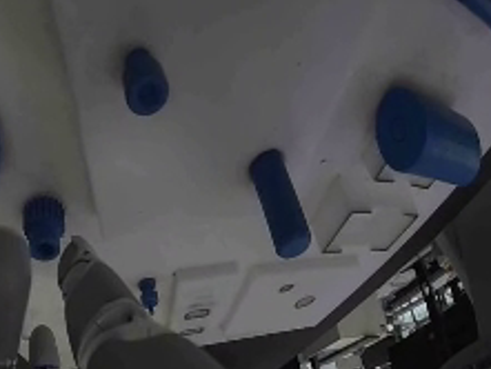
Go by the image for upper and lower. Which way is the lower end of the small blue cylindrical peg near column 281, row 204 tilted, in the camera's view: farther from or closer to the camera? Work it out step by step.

Ends: lower column 297, row 255; upper column 262, row 154
Axis, upper to lower (right, down, forward): [0.32, 0.77, -0.54]
Result: closer

